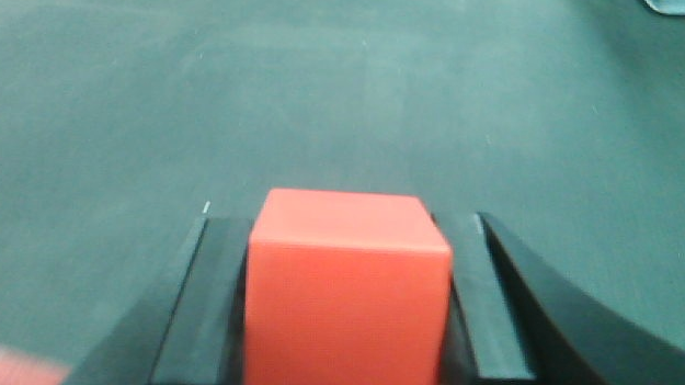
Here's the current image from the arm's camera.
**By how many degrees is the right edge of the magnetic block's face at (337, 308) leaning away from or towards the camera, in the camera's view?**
towards by 2 degrees

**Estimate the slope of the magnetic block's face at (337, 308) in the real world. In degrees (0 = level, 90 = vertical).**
65 degrees

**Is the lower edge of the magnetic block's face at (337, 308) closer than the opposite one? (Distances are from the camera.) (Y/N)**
N

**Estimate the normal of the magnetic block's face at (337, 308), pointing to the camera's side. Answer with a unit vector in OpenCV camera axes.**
x=-0.03, y=0.31, z=-0.95

